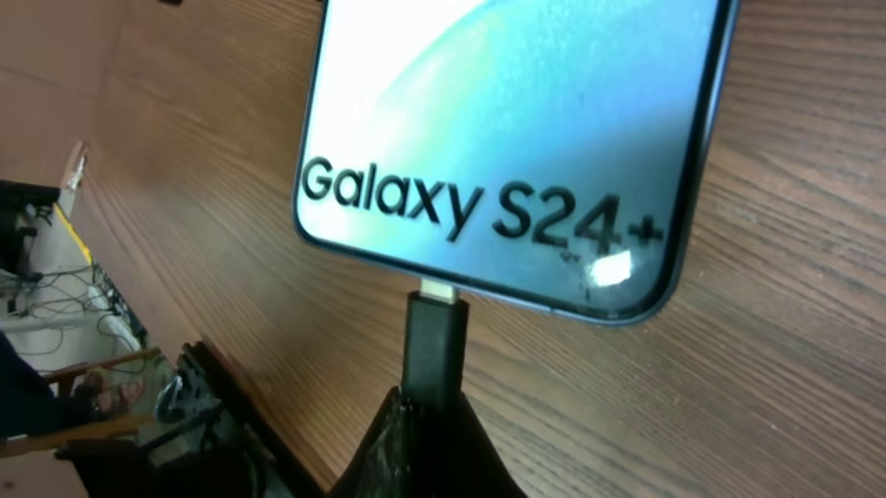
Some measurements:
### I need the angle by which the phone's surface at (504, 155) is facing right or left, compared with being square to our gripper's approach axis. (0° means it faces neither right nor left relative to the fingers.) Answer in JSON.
{"direction": "left", "degrees": 26}

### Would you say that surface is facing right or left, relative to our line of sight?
left

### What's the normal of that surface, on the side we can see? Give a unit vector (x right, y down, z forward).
x=-0.40, y=-0.02, z=-0.92

